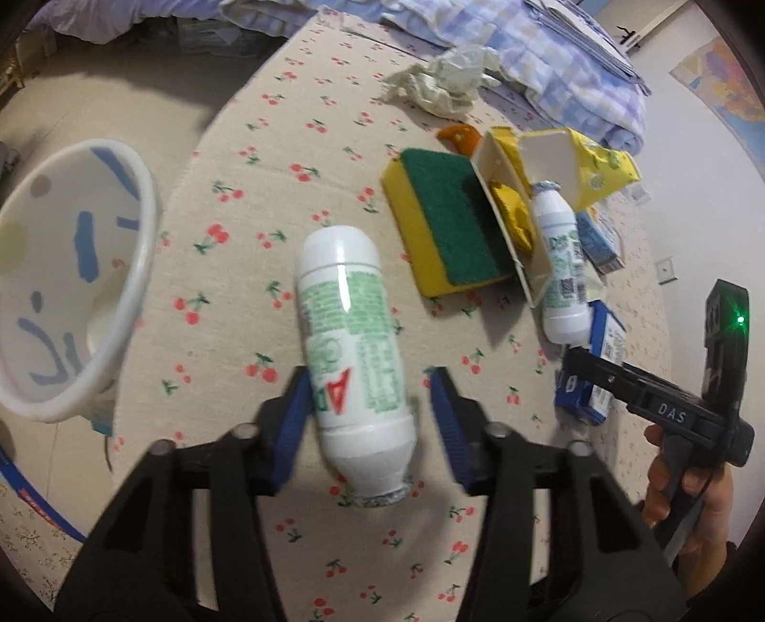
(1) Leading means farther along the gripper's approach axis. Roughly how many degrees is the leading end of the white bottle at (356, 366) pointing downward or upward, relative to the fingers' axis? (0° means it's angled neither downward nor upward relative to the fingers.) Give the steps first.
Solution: Ends: upper (330, 227); lower (387, 504)
Axis, lower to upper (right, down, forward): x=-0.22, y=-0.95, z=0.22
Fingers: x=-0.05, y=-0.30, z=0.95
Result: 59 degrees upward
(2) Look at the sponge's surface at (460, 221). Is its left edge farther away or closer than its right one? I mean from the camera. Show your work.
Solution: Normal (right, down, forward): x=0.38, y=-0.22, z=-0.90
Result: Closer
